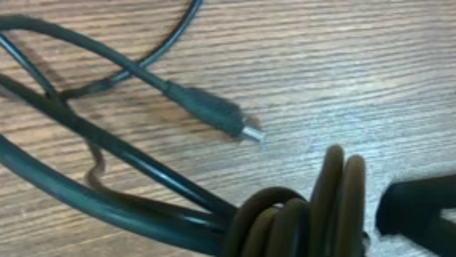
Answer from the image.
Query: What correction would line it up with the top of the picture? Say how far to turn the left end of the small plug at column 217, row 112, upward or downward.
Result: Turn it 28 degrees downward
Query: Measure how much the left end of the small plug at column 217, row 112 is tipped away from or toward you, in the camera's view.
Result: 18 degrees toward me
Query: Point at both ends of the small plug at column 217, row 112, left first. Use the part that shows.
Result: column 168, row 86 and column 263, row 138
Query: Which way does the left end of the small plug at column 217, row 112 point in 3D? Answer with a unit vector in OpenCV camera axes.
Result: x=-0.84, y=-0.42, z=-0.34
